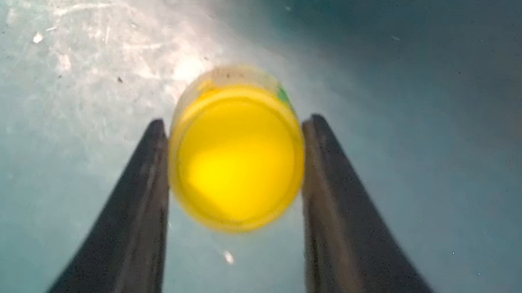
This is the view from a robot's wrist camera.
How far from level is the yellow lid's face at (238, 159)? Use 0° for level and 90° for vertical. 5 degrees
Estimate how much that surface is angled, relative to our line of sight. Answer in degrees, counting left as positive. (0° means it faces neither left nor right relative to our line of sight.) -2
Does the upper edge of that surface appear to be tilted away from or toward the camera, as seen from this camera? Toward
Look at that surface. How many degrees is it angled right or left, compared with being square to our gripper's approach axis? 0 degrees
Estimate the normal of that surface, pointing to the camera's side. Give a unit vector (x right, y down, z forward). x=0.07, y=0.48, z=-0.87
